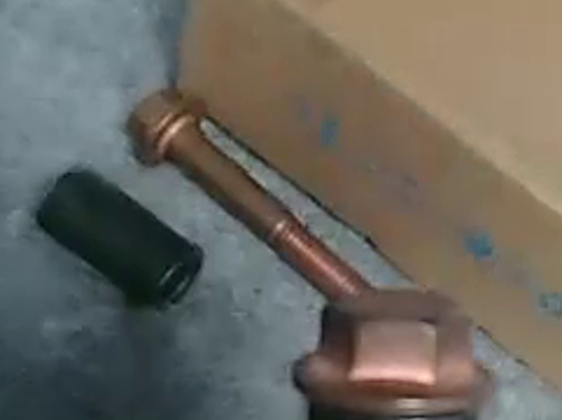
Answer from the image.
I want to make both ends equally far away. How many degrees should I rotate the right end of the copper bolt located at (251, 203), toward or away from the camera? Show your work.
Ends: right (356, 299); left (140, 102)
Axis, left to right (right, down, forward): x=0.71, y=0.66, z=-0.24
Result: Turn it away from the camera by 16°
